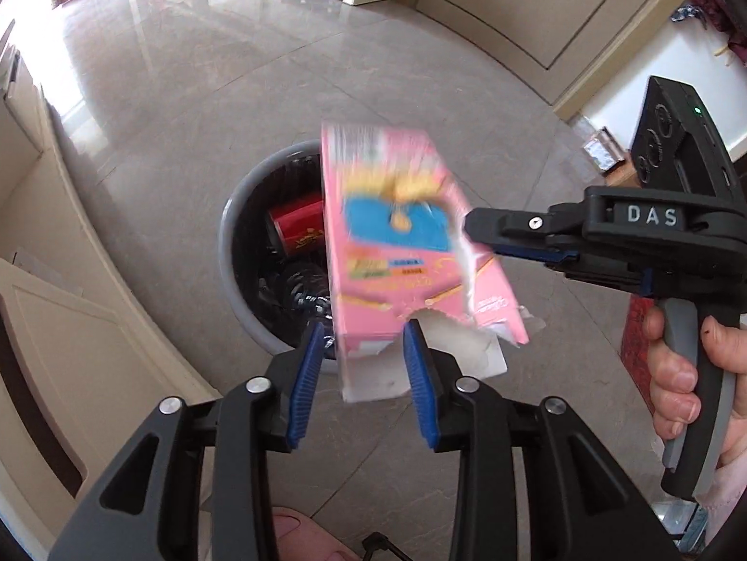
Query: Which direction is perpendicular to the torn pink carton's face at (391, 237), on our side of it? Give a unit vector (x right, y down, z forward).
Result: x=0.21, y=-0.38, z=-0.90
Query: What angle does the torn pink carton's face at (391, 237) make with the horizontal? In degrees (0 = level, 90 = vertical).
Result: 8 degrees
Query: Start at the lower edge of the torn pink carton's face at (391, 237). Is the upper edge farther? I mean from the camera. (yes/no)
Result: Yes
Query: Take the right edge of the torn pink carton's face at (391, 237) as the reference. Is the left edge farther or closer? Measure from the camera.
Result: Closer
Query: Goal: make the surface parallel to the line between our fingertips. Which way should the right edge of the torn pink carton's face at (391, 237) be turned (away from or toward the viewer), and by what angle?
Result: Turn it toward the viewer by 9 degrees
